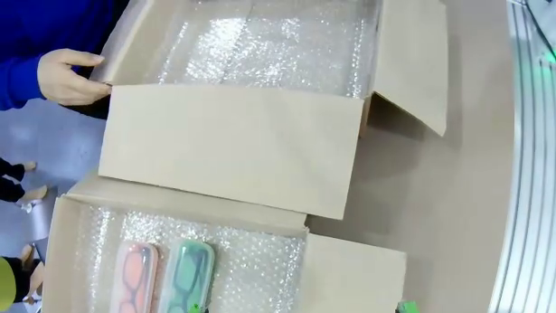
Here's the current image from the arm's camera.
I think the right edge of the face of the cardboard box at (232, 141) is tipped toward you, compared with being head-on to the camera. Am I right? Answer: Yes
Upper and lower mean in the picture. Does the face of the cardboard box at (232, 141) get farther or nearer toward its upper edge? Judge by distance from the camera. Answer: Farther
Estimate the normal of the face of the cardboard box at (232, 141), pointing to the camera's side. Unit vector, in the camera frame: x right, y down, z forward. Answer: [-0.24, -0.21, -0.95]
